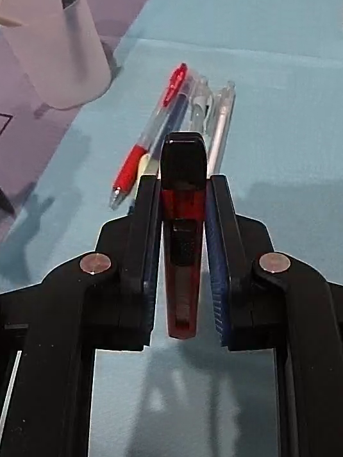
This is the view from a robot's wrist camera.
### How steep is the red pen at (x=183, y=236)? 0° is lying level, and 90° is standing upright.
57°

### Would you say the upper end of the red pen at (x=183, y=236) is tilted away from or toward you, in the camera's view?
Toward me

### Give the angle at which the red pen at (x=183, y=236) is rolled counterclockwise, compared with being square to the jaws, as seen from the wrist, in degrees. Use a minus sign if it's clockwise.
0

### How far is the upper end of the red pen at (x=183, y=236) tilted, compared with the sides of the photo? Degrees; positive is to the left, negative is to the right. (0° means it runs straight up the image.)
0

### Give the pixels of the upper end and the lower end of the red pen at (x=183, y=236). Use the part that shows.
(x=182, y=132) and (x=183, y=339)

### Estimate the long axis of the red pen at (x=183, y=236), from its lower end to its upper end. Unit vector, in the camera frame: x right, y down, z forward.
x=-0.01, y=-0.81, z=-0.58

